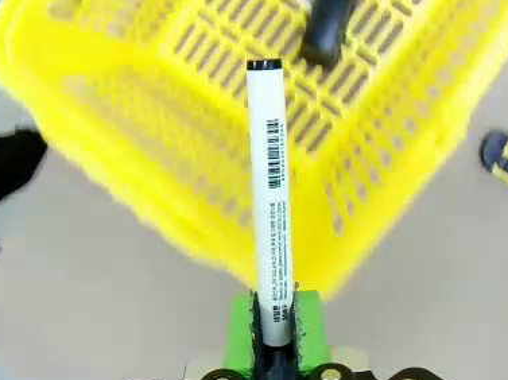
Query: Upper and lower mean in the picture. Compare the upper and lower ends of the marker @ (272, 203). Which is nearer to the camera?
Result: the upper end
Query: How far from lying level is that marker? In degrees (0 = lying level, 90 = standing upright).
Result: 4°
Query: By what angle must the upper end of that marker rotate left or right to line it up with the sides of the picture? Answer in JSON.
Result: {"turn": "right", "degrees": 2}
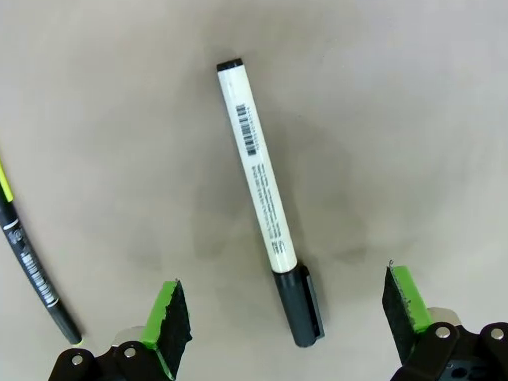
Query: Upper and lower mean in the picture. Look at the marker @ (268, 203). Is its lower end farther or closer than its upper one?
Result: farther
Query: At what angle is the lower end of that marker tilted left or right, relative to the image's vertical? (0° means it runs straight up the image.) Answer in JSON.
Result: {"direction": "right", "degrees": 16}
